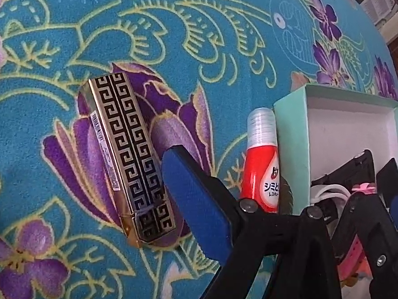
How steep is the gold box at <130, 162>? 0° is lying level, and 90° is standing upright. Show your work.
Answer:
Ends: upper <102, 74>; lower <155, 250>
Axis, lower to upper (right, down, forward): x=-0.33, y=-0.94, z=-0.10
Up: x=0.56, y=-0.15, z=-0.82
Result: 2 degrees
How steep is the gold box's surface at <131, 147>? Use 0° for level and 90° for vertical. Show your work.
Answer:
Normal (right, down, forward): x=0.58, y=-0.14, z=-0.80
Up: x=0.56, y=-0.15, z=-0.82
Result: 2 degrees
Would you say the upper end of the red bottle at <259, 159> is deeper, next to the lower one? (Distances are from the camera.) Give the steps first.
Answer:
Ends: upper <263, 107>; lower <249, 211>
Axis, lower to upper (right, down, forward): x=0.17, y=-0.94, z=0.30
Result: yep
